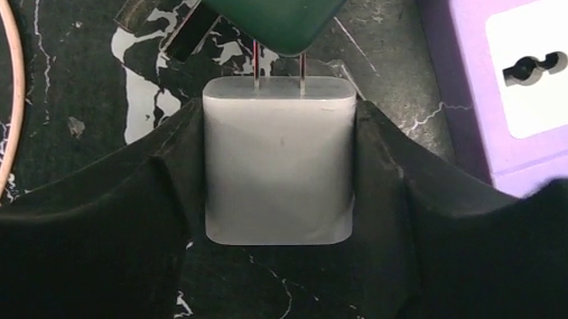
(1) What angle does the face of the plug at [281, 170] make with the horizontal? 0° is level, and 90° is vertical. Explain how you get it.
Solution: Normal (right, down, forward): (-0.06, 0.41, -0.91)
Up: (0.00, 0.38, -0.92)
Result: 4 degrees.
